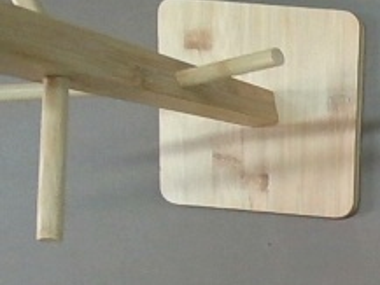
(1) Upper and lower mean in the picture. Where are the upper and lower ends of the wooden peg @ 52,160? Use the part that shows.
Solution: 56,76 and 49,241
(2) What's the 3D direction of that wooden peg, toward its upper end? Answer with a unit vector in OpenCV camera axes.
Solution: (0.06, -0.91, 0.40)
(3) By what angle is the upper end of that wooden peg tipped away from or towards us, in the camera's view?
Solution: away by 21°
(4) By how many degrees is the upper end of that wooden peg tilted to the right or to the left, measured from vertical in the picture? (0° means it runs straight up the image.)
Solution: right by 3°
